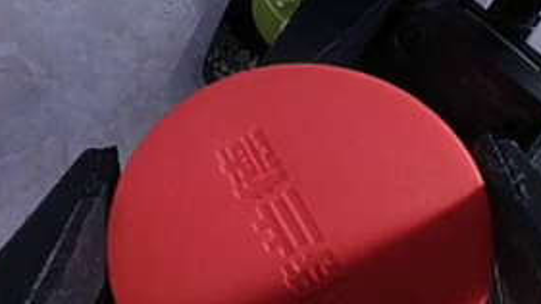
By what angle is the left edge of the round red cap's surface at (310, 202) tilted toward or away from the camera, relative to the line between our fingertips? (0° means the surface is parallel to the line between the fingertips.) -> 0 degrees
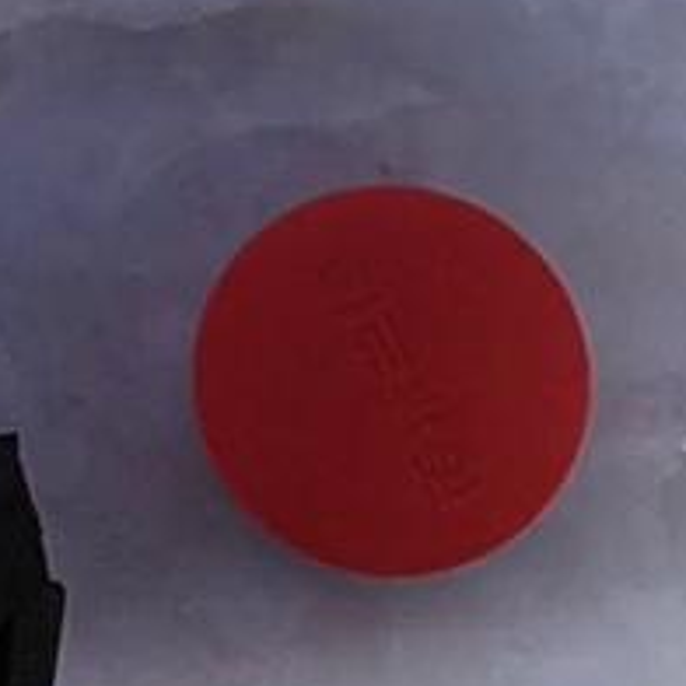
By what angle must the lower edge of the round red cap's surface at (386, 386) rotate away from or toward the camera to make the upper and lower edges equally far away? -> Turn it away from the camera by 1 degree
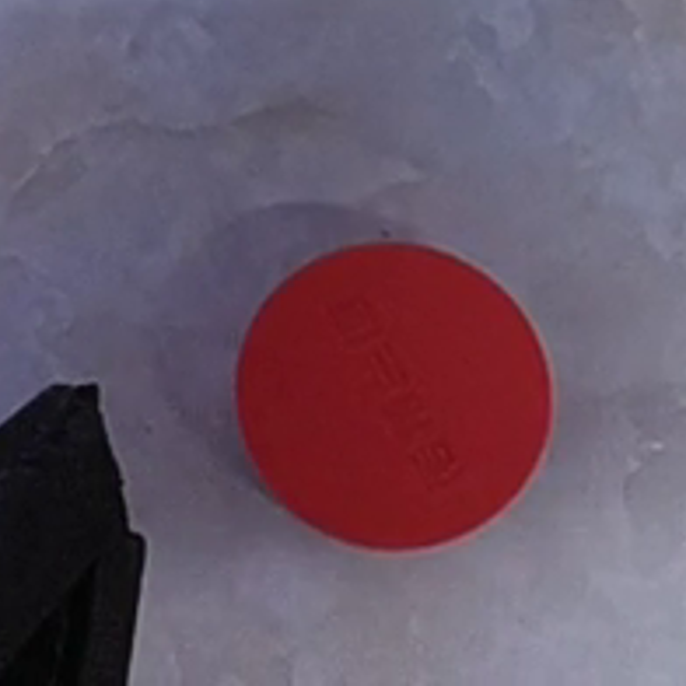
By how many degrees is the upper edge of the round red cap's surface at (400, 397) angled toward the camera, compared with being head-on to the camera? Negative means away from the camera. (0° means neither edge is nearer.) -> -6
